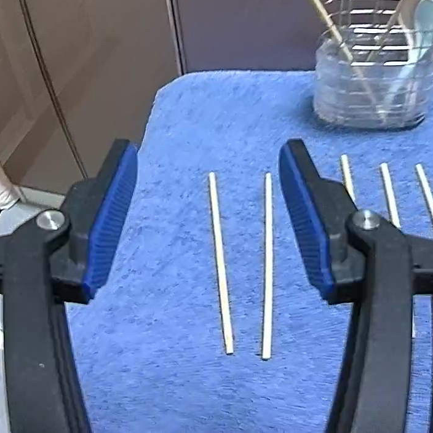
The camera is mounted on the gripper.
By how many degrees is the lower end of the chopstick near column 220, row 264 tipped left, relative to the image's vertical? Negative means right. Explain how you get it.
Ends: lower column 229, row 354; upper column 211, row 172
Result: -6
